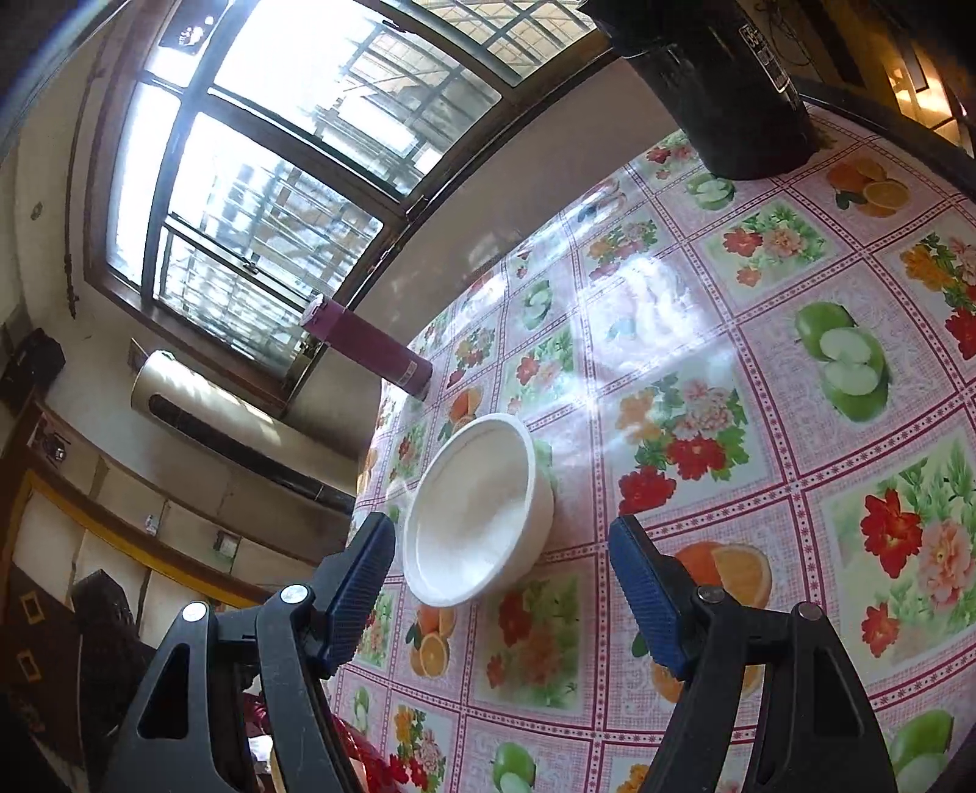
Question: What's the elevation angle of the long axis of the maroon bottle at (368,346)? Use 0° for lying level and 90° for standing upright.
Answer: 89 degrees

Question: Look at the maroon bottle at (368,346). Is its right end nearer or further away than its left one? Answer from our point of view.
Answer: further away

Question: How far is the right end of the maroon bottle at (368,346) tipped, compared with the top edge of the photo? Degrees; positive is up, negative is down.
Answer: -32

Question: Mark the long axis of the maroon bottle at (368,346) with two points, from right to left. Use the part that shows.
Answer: (431,385) and (306,308)

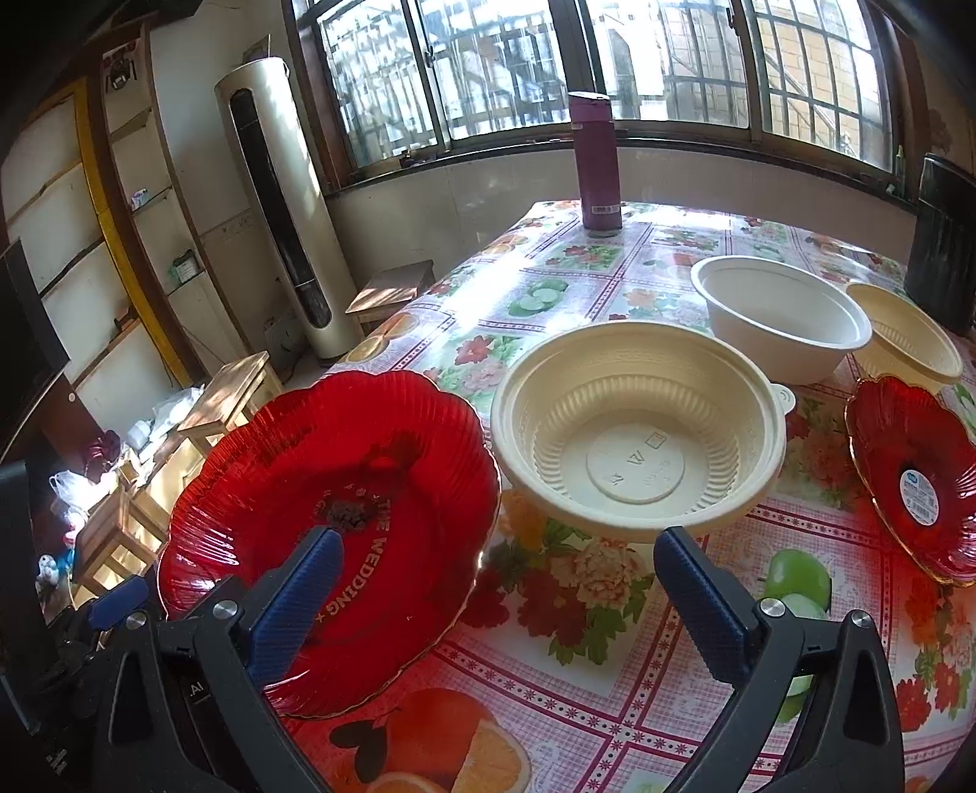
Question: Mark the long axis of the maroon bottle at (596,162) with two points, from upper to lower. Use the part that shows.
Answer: (590,91) and (600,235)

